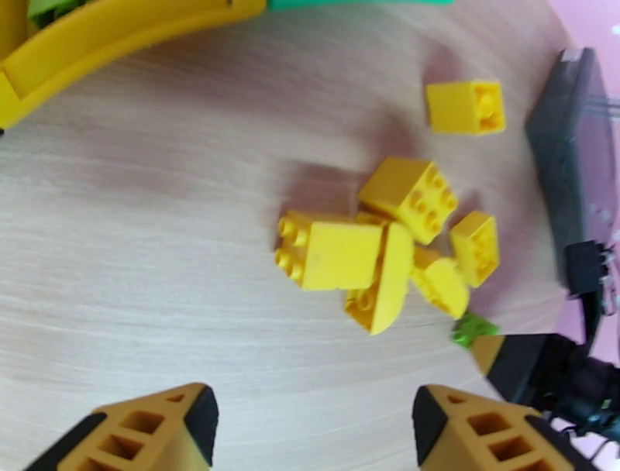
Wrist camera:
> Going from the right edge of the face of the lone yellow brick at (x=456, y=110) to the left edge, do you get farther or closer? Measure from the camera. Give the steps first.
Normal (right, down, forward): (-0.90, 0.30, -0.31)
Result: farther
